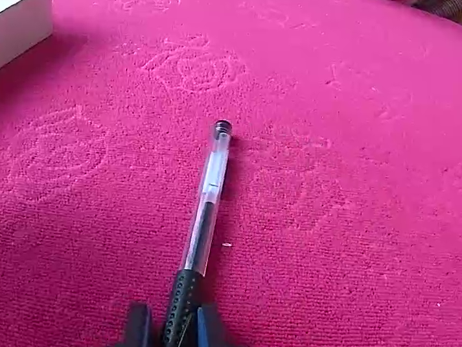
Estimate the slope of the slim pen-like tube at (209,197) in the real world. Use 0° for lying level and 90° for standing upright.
1°
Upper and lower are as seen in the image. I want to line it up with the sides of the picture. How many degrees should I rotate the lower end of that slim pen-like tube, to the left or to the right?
turn it to the right by 12°
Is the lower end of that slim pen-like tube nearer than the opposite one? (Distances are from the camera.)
yes
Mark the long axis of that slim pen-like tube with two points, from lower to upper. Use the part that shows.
(193,273) and (224,120)
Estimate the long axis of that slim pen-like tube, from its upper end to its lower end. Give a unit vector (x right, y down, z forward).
x=-0.11, y=0.70, z=-0.71
